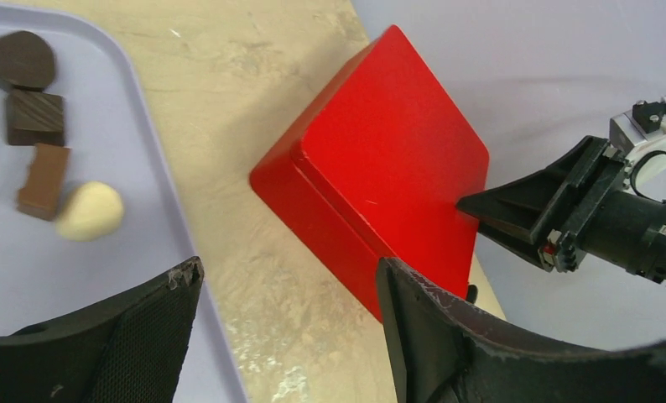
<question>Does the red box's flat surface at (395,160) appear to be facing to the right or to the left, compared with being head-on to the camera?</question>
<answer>right</answer>
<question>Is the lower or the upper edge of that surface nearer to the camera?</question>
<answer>lower</answer>
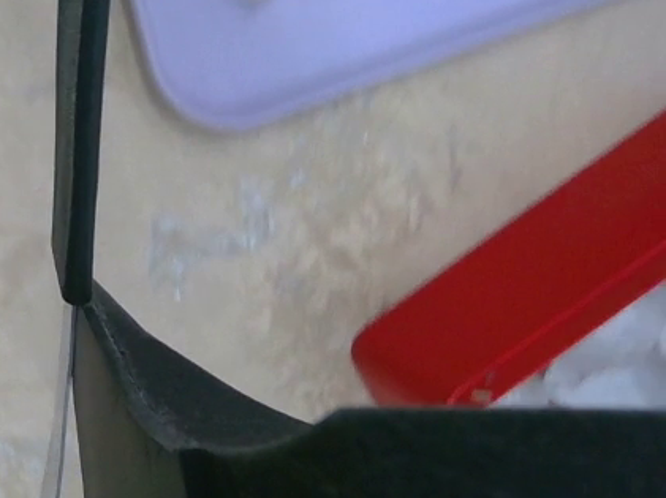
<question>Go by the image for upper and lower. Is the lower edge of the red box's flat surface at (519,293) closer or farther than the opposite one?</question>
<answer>closer</answer>
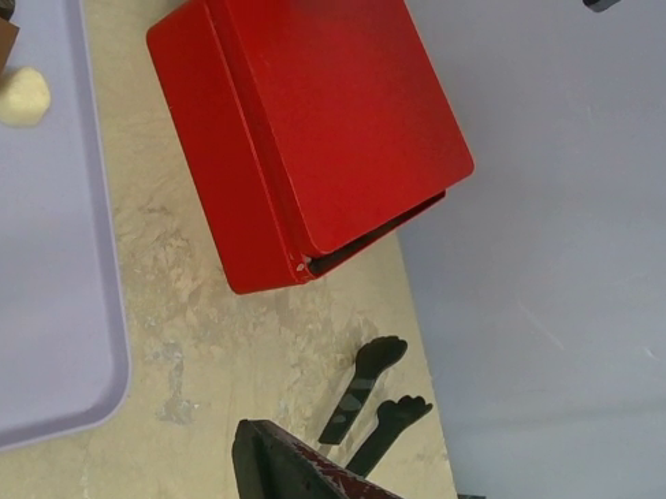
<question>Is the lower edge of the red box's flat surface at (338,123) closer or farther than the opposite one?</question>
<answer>closer</answer>
